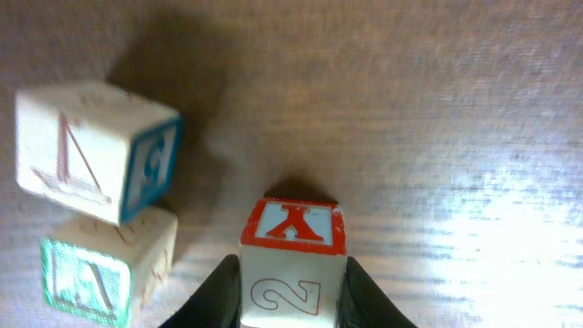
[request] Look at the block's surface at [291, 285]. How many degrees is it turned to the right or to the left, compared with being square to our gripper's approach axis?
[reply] left by 4°
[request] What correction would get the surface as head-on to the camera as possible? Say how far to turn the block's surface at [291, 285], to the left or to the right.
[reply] turn it right by 5°
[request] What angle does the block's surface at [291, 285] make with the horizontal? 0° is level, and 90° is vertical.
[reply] 5°
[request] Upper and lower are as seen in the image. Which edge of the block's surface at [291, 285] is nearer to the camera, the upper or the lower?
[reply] upper
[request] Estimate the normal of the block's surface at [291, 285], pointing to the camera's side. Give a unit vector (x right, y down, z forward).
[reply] [-0.07, 0.27, -0.96]
